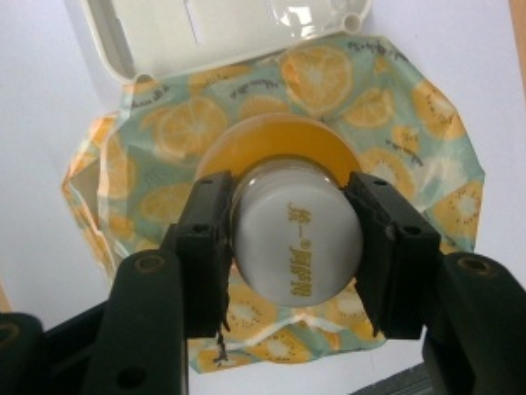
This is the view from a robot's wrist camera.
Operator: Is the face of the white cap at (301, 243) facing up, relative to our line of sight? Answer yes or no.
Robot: No
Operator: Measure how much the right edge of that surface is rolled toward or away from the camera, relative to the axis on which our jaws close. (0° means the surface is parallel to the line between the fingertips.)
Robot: Away by 1°
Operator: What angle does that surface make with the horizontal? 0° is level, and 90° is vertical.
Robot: 9°
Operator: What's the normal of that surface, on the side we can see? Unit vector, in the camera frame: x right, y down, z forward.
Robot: (0.05, 0.21, -0.98)
